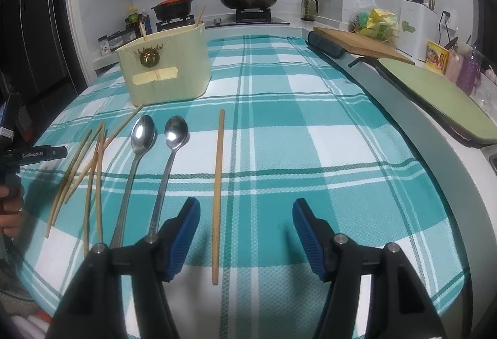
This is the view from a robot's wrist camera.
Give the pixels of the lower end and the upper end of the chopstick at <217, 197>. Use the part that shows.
<215, 284> and <222, 108>

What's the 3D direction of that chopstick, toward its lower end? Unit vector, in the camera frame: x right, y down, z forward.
x=0.07, y=0.75, z=-0.66

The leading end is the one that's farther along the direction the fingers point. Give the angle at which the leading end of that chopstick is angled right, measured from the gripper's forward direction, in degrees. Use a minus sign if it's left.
-4

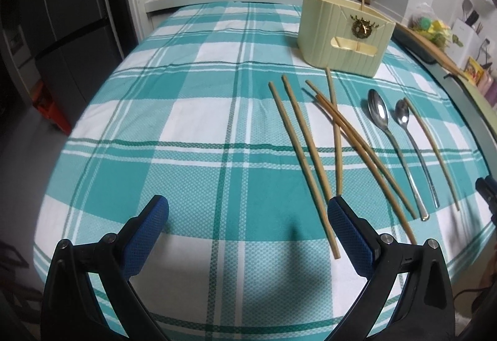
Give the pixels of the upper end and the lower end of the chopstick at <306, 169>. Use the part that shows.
<268, 82> and <336, 259>

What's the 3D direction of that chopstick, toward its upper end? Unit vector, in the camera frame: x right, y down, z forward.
x=-0.19, y=-0.86, z=0.47

